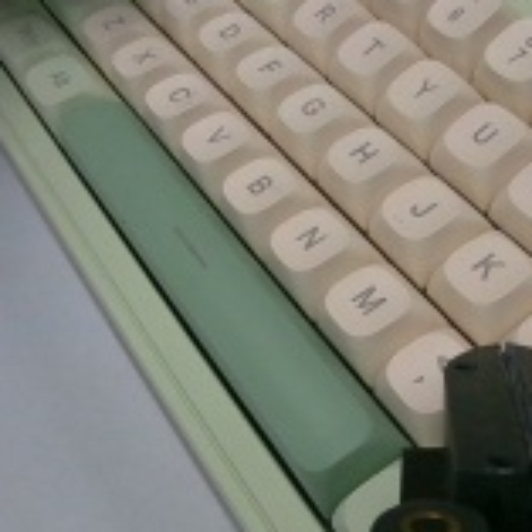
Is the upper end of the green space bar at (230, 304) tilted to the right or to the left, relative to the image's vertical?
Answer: left
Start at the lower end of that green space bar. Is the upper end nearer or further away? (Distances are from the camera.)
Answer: further away
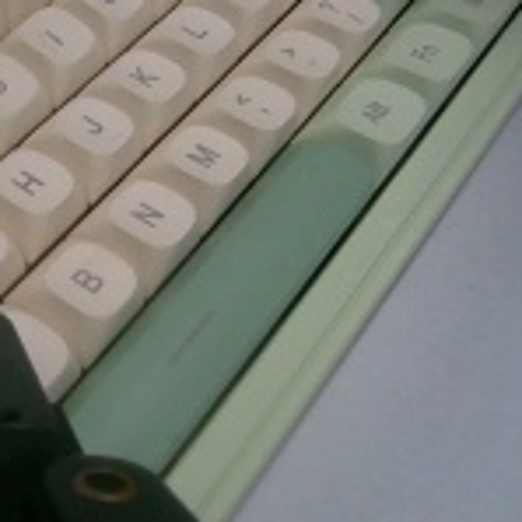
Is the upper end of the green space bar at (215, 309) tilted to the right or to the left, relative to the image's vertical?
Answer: right
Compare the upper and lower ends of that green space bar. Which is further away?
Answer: upper
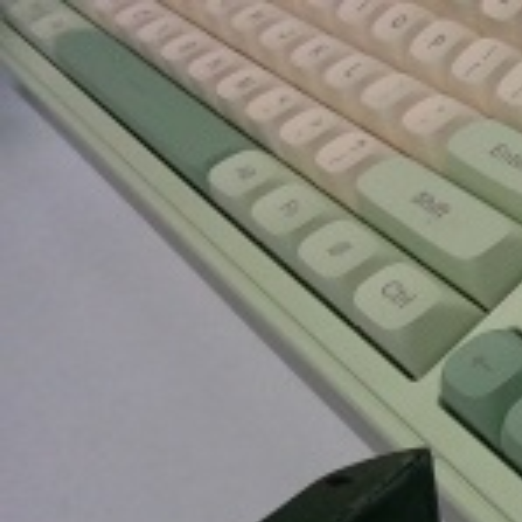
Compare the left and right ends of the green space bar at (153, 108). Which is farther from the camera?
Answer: left
